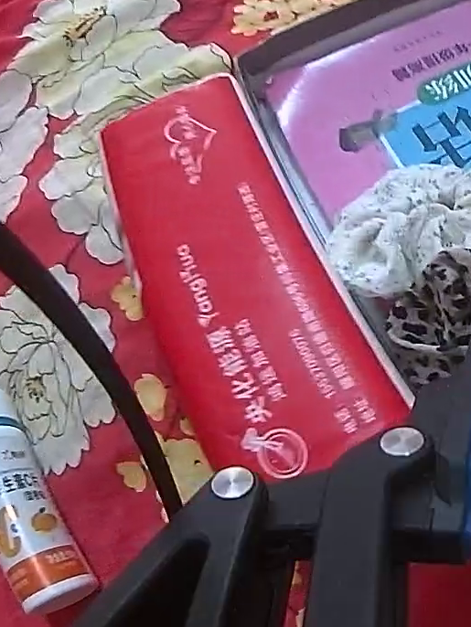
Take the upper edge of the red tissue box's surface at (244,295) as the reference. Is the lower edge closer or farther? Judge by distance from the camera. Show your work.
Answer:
Normal (right, down, forward): (-0.24, -0.32, -0.91)
Result: Closer
